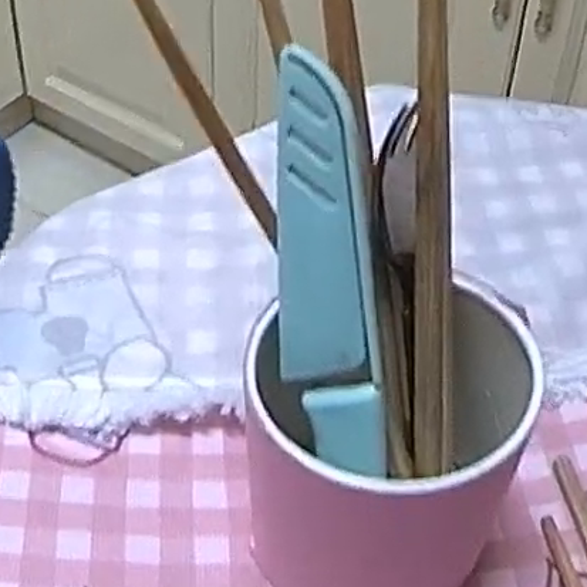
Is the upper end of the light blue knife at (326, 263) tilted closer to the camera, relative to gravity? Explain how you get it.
Ends: upper (307, 43); lower (347, 480)
Axis, lower to upper (right, down, forward): (-0.09, -0.92, -0.38)
Up: (0.03, -0.62, -0.78)
Result: no
